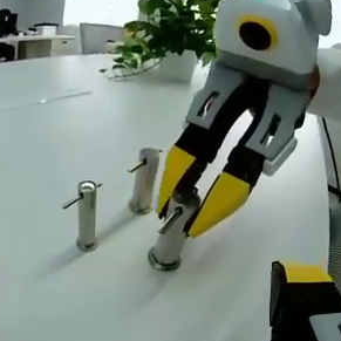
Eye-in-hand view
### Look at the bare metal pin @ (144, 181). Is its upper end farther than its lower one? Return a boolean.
false

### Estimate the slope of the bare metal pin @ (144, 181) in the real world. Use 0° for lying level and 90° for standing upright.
88°

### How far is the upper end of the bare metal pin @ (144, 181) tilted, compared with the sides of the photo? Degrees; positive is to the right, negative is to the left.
10

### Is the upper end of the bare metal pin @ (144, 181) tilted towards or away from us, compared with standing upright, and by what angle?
1° towards us

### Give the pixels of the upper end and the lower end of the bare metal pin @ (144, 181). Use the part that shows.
(150, 147) and (138, 214)

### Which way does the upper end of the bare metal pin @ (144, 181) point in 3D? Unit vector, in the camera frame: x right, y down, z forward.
x=0.20, y=-0.83, z=-0.53

